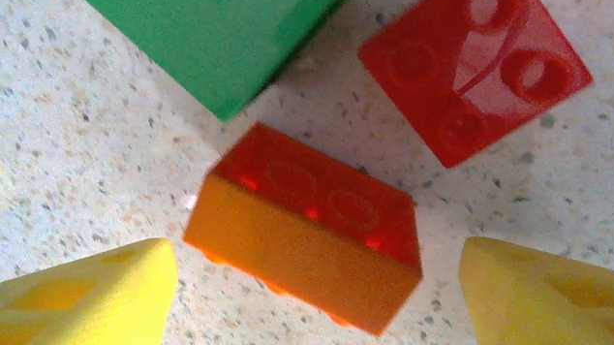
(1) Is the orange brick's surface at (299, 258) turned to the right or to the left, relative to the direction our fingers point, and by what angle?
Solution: To the left by 8°
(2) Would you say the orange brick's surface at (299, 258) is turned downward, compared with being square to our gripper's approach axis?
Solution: No
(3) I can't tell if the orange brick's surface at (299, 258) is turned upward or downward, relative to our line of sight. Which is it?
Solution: Downward
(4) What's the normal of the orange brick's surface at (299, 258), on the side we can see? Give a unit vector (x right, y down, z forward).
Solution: [-0.16, 0.36, -0.92]
